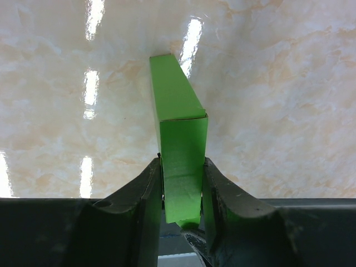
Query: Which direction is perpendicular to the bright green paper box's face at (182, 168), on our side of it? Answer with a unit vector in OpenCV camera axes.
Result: (0.16, 0.56, -0.82)
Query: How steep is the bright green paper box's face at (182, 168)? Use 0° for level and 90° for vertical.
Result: 4°
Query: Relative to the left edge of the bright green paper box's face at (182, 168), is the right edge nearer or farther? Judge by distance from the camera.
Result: Farther
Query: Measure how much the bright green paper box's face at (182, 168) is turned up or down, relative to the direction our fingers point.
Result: 15° up
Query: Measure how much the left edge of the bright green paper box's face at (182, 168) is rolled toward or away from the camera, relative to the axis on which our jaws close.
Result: 11° toward
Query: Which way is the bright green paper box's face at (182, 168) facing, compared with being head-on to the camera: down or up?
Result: Down
